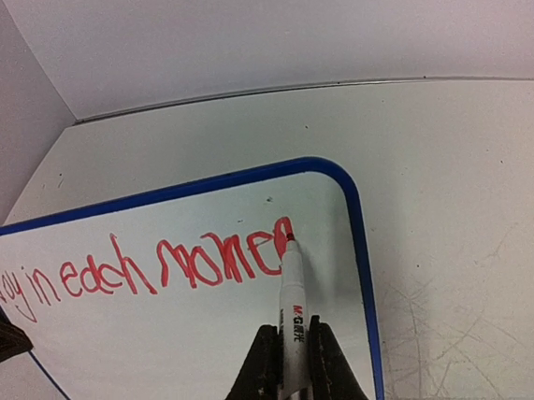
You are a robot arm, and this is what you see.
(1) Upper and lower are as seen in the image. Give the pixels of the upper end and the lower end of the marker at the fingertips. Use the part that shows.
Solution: (289, 234) and (296, 399)
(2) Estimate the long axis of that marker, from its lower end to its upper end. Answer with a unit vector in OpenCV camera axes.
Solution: [0.05, -0.37, 0.93]
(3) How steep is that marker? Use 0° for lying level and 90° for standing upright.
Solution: 30°
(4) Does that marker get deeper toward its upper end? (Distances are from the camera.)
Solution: yes
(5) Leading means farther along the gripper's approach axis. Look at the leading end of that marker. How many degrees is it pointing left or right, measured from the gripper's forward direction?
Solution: left by 2°
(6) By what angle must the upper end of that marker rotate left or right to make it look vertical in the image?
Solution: turn it right by 2°
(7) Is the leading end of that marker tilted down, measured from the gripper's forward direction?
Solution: yes
